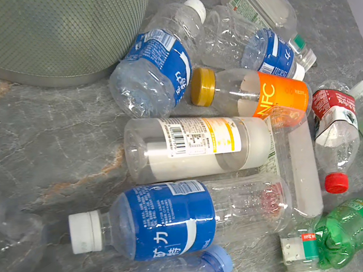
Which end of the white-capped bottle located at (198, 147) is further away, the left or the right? right
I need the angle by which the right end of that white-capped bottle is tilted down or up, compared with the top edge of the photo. 5 degrees up
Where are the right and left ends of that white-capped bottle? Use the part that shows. (270, 141) and (124, 153)
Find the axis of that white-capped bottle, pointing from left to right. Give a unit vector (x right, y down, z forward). x=0.92, y=-0.06, z=0.40
